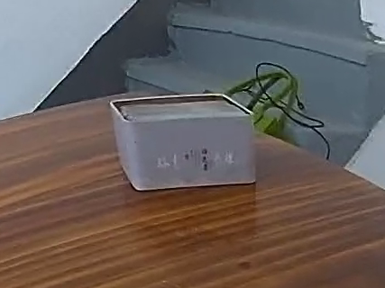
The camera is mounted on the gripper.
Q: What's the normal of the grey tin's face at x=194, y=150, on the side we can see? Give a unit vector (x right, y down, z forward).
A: (0.27, 0.21, -0.94)
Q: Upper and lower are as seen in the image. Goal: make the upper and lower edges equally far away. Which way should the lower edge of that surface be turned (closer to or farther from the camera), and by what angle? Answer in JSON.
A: {"turn": "closer", "degrees": 13}
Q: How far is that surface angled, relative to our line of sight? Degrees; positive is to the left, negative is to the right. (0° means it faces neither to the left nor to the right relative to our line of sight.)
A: -16
